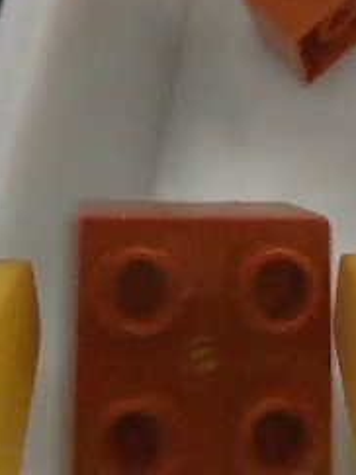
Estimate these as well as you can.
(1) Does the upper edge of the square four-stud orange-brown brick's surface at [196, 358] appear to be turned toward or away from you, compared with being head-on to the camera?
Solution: toward
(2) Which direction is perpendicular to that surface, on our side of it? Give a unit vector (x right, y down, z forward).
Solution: x=-0.02, y=0.19, z=-0.98
